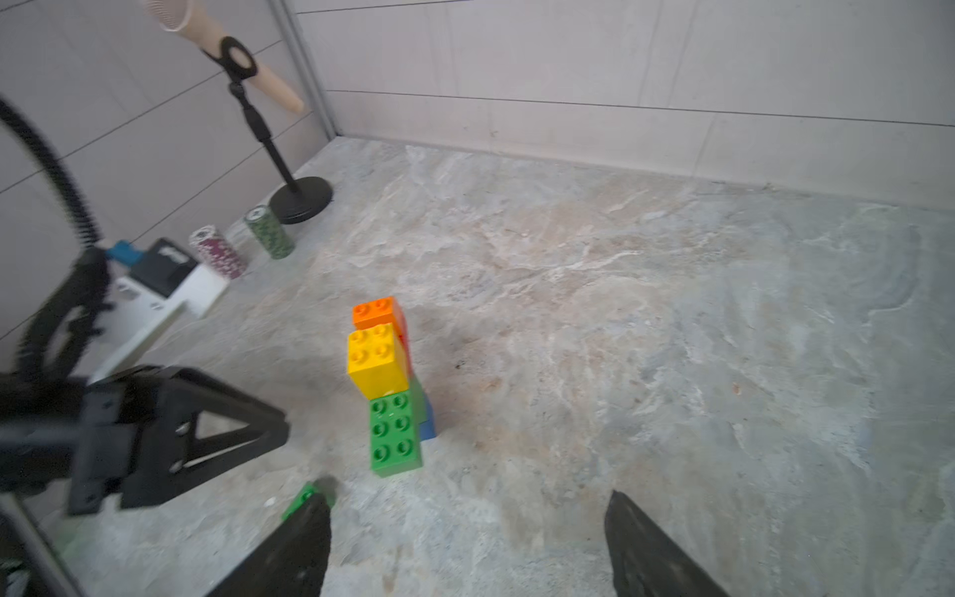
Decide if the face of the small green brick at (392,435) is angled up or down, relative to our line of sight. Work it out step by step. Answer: Normal (right, down, forward): x=-0.12, y=-0.61, z=-0.78
Result: up
